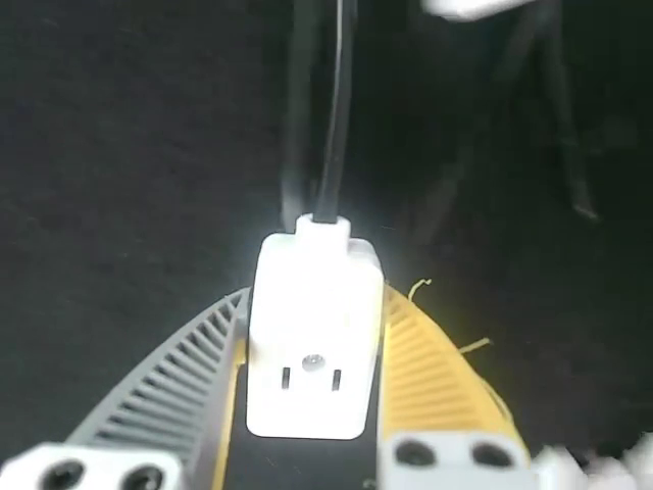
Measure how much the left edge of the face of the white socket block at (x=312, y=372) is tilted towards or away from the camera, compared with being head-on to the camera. towards by 2°
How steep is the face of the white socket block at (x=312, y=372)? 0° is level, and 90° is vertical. 5°
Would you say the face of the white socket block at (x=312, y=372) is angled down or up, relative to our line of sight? down
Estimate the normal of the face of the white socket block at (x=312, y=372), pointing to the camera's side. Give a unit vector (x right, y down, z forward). x=0.06, y=0.39, z=-0.92
